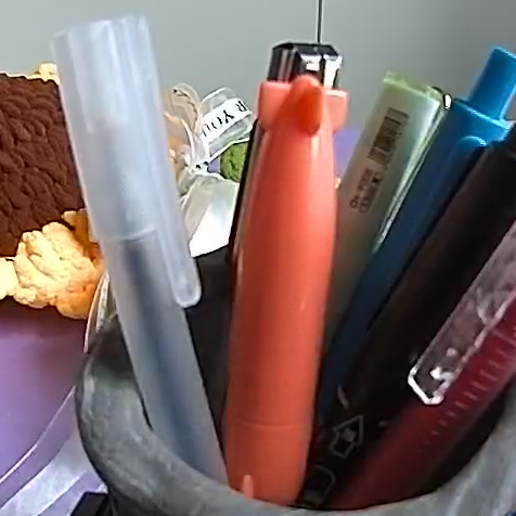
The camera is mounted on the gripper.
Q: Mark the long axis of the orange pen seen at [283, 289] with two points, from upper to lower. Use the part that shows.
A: [306, 75] and [264, 503]
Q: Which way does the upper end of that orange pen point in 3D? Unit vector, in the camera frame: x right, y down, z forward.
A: x=0.08, y=-0.96, z=-0.28
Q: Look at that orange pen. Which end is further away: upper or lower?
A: the lower end
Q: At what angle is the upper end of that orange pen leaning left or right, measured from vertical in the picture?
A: right by 6 degrees
